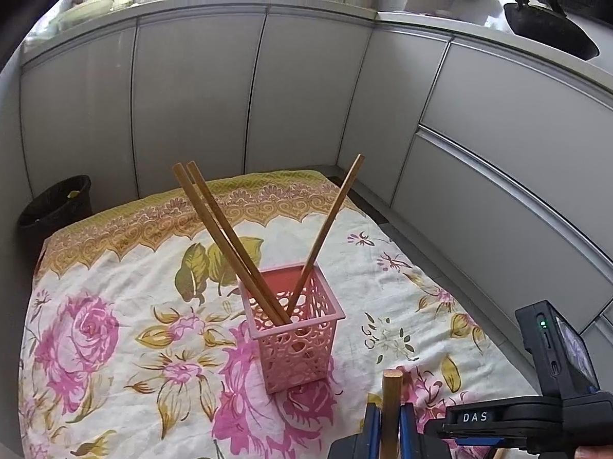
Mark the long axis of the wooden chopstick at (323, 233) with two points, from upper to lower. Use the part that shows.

(362, 155) and (288, 313)

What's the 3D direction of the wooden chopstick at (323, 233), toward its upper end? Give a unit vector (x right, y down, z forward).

x=0.40, y=-0.91, z=0.02

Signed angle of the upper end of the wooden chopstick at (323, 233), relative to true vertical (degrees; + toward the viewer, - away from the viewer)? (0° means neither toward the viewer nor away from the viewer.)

-36

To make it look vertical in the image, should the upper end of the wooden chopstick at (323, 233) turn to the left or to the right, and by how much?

Turn it 25° left

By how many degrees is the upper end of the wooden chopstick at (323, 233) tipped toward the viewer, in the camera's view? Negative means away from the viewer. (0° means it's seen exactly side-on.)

-2

